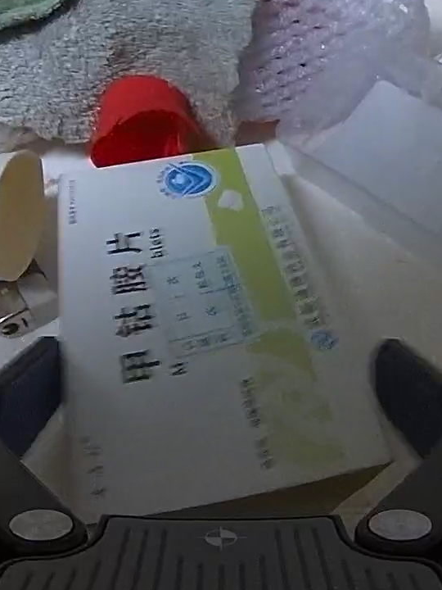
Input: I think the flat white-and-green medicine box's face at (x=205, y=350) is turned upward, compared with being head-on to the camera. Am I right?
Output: Yes.
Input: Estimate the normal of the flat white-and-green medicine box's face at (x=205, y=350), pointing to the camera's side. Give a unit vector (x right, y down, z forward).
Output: x=-0.03, y=-0.65, z=-0.76
